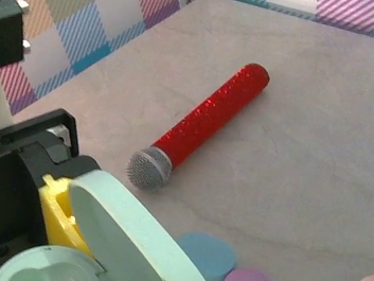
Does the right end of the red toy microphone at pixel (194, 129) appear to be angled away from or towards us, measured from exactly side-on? away
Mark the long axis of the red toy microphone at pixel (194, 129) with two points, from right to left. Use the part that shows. (264, 68) and (132, 183)
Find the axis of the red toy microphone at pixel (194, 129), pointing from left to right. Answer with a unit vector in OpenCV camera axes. (0.63, -0.57, 0.53)
